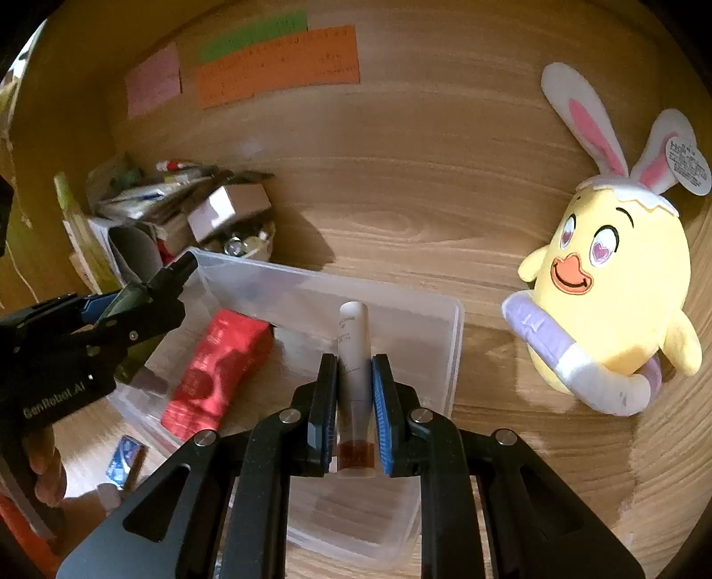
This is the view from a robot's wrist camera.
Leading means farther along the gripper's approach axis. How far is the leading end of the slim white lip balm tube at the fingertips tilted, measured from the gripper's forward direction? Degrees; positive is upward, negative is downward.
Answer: 41
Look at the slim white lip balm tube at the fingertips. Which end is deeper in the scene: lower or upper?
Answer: upper
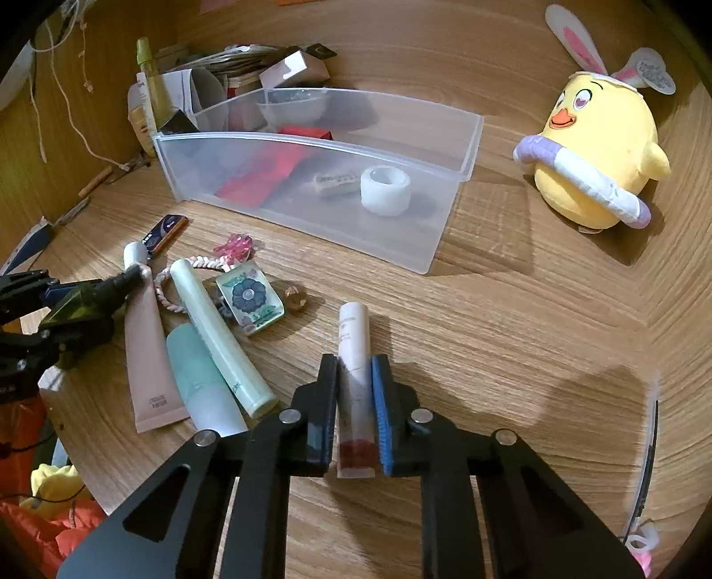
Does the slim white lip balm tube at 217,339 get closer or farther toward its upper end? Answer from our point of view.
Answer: farther
